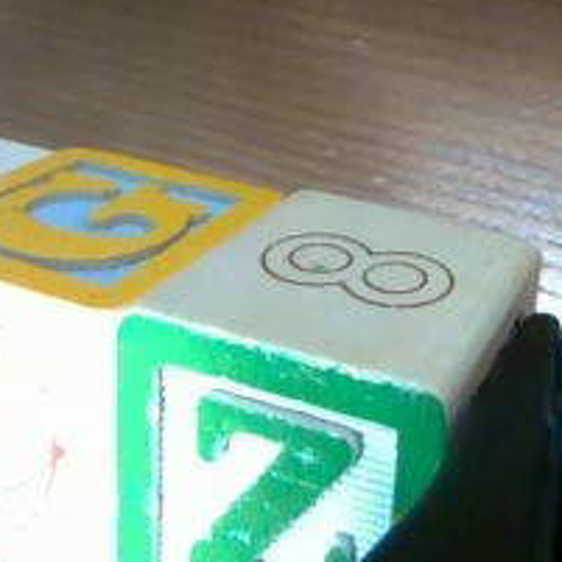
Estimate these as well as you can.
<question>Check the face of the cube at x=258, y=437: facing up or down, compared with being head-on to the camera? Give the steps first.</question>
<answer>Normal (right, down, forward): [-0.46, 0.35, -0.81]
Result: down</answer>
